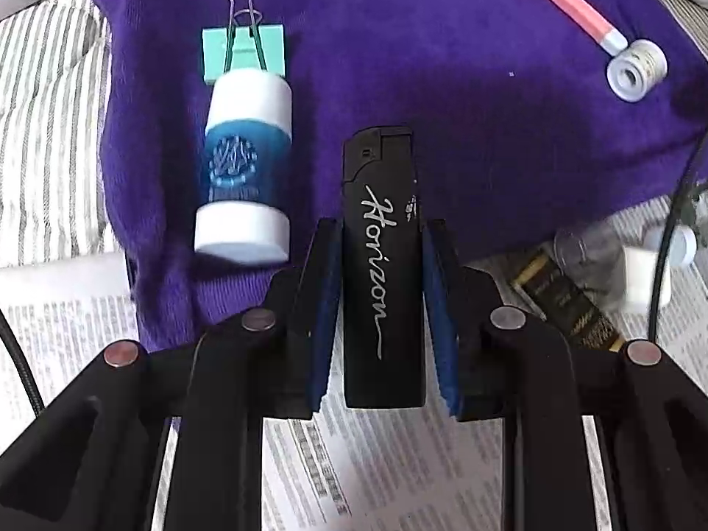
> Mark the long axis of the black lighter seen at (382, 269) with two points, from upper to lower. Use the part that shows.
(376, 128) and (388, 408)
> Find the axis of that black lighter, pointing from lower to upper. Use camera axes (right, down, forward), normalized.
(-0.02, -0.99, 0.15)
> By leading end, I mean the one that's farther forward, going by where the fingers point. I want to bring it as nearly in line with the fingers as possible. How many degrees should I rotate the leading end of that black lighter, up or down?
turn it down by 48 degrees
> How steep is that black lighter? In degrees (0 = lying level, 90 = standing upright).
6 degrees
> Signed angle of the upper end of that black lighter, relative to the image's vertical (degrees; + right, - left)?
-3
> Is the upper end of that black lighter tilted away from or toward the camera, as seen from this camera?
away
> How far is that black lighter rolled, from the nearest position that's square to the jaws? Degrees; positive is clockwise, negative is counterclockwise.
-3
